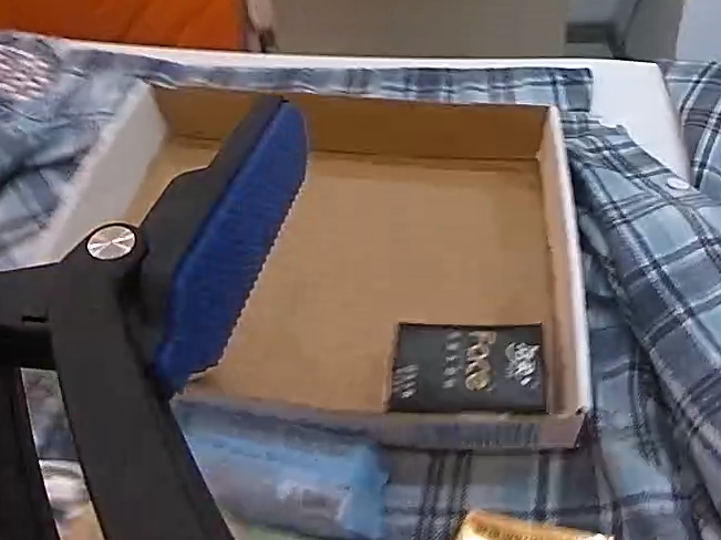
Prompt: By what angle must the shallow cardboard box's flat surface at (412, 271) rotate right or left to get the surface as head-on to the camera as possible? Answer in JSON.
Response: {"turn": "right", "degrees": 4}

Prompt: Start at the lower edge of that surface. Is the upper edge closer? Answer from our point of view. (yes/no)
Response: No

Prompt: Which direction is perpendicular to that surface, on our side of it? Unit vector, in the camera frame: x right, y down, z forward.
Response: x=-0.11, y=-0.58, z=-0.81

